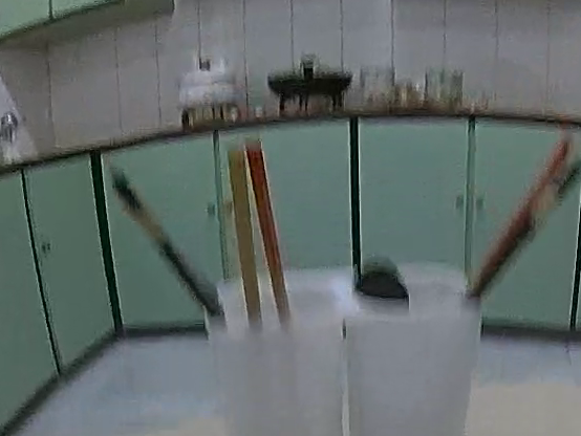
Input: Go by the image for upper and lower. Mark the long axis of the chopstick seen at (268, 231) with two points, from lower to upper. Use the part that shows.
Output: (286, 322) and (252, 140)
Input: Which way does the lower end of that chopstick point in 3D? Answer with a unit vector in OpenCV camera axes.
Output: [0.13, 0.80, 0.58]
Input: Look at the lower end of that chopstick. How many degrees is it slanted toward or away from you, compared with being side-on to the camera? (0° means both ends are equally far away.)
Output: 37° away
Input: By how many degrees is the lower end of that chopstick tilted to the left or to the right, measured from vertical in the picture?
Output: 11° right
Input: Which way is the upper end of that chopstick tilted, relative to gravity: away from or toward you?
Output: Toward
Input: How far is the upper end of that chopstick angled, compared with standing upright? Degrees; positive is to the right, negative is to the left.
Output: -5
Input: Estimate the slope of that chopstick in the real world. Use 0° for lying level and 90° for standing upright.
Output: 62°
